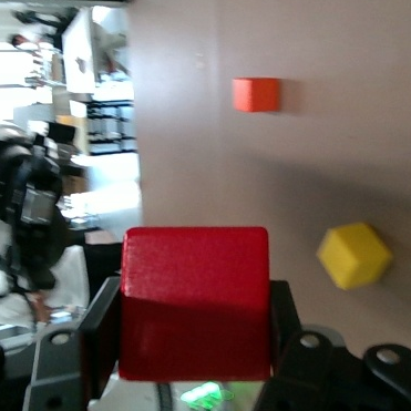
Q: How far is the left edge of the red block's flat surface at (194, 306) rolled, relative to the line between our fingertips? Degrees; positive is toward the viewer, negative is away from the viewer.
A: -2
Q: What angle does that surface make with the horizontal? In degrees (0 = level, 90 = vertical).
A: 66°.
